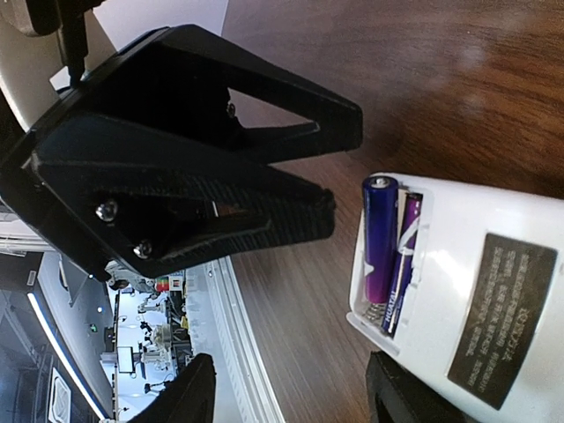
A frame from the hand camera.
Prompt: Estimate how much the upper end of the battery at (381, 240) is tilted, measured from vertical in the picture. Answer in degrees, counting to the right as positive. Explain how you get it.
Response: Ends: upper (381, 176); lower (377, 303)
Result: 2

